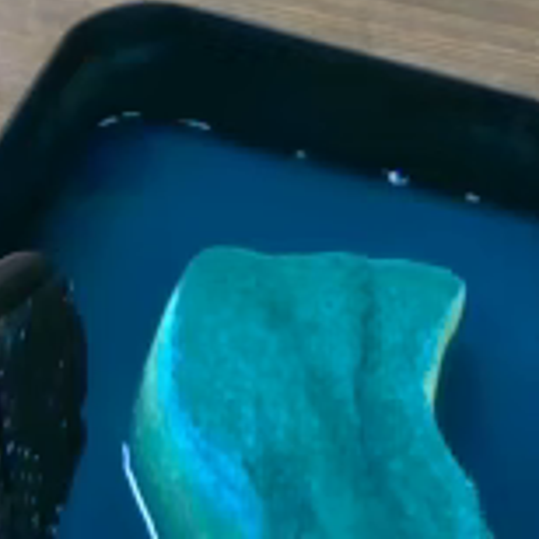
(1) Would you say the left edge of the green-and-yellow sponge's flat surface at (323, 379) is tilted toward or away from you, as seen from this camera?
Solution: Toward me
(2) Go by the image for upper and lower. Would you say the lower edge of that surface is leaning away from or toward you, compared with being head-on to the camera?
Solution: Toward me
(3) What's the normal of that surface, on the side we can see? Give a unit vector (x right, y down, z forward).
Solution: x=0.11, y=-0.61, z=-0.79
